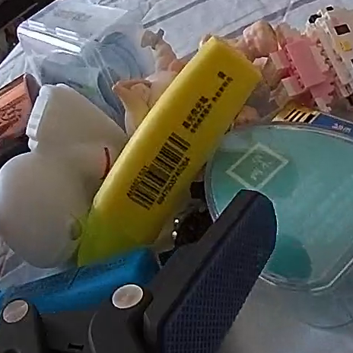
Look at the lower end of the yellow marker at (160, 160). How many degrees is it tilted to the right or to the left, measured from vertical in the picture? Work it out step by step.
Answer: Ends: lower (91, 273); upper (240, 53)
Result: Left by 34°
